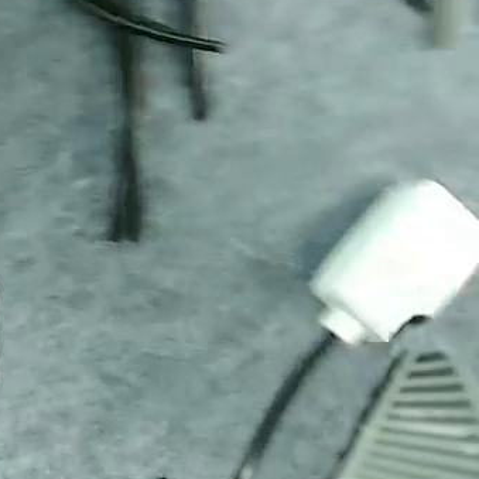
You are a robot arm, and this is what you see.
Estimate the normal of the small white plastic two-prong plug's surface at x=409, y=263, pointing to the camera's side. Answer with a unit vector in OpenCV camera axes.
x=0.27, y=-0.04, z=-0.96
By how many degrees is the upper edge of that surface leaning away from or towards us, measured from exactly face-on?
away from us by 1°
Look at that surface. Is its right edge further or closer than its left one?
further
